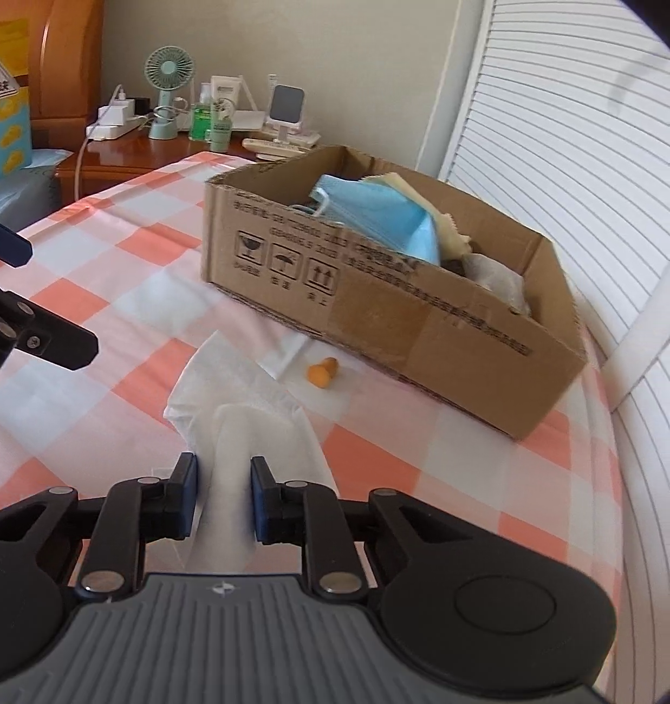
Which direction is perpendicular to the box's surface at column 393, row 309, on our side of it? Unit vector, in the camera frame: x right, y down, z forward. (-0.37, 0.54, -0.76)
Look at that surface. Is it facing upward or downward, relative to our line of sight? downward
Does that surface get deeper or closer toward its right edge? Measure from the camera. closer
